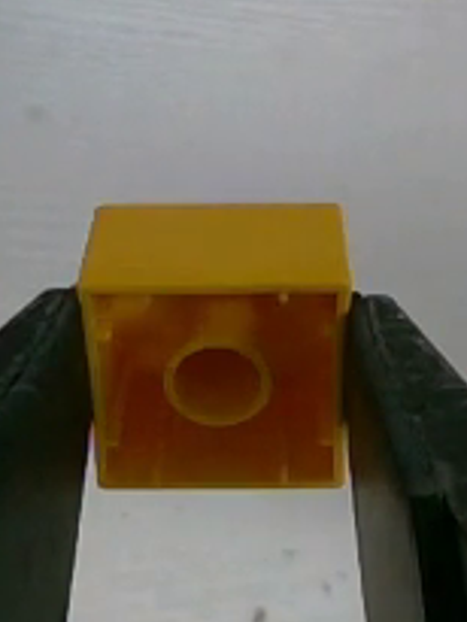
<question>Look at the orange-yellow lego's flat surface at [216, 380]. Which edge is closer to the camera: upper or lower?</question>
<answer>Upper</answer>
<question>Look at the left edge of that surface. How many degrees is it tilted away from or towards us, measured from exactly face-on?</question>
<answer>Away by 2 degrees</answer>
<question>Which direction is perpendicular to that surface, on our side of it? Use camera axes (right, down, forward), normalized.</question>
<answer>(-0.01, 0.52, -0.85)</answer>
